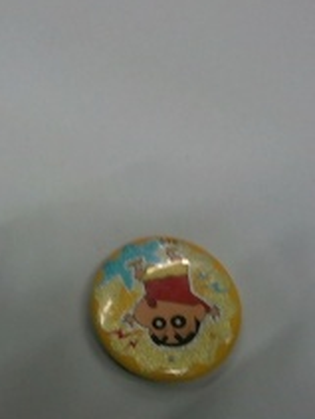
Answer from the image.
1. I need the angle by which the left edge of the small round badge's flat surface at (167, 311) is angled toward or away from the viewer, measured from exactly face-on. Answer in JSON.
{"direction": "toward", "degrees": 11}
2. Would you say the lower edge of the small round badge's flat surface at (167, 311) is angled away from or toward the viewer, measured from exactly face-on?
toward
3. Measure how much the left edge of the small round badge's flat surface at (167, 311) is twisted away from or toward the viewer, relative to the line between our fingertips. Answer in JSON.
{"direction": "toward", "degrees": 6}
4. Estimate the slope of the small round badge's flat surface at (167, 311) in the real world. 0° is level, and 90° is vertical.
3 deg
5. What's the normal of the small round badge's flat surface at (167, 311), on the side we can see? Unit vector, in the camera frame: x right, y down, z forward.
x=0.15, y=-0.56, z=-0.82
